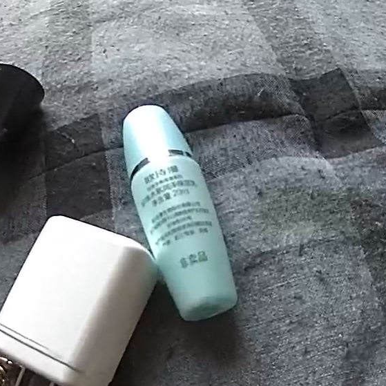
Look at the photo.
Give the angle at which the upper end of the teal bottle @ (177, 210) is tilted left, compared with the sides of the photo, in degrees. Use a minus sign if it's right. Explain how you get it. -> Ends: upper (141, 105); lower (212, 316)
Result: 18
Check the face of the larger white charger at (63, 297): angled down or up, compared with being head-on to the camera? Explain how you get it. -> Normal (right, down, forward): x=-0.19, y=-0.53, z=-0.83
Result: Up.
